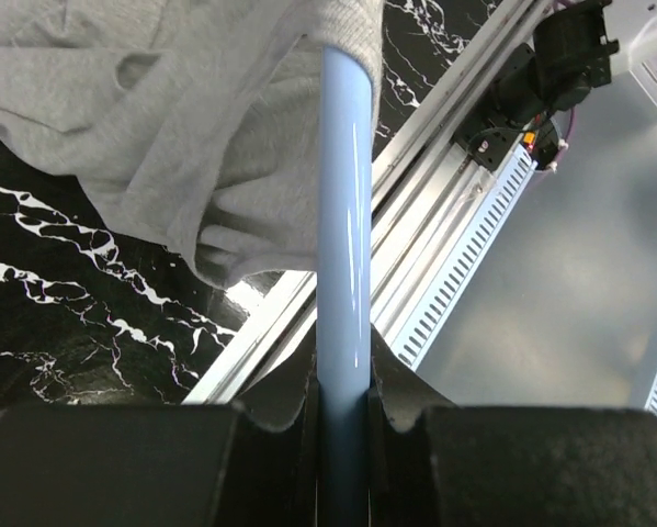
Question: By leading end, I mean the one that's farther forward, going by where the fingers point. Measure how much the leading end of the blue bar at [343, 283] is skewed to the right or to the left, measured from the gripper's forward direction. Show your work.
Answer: Ends: upper [347, 49]; lower [340, 526]
Axis, lower to upper (right, down, forward): (0.02, -0.99, 0.10)
Fingers: (0.04, -0.76, 0.65)
Result: 0 degrees

